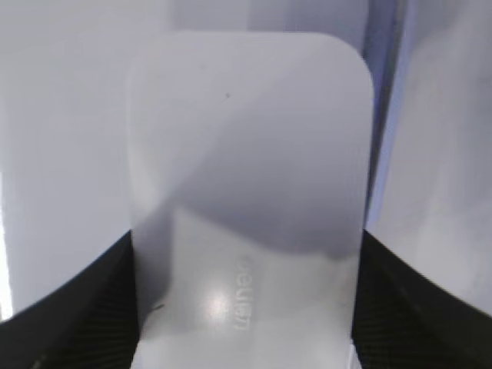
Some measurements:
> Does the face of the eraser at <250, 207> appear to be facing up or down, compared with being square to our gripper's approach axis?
Up
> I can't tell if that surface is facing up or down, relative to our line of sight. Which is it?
Down
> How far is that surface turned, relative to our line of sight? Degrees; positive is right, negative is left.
1
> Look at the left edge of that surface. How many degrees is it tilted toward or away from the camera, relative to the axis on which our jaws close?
Away by 1°
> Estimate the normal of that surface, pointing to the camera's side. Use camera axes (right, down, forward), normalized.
(0.00, 0.28, -0.96)
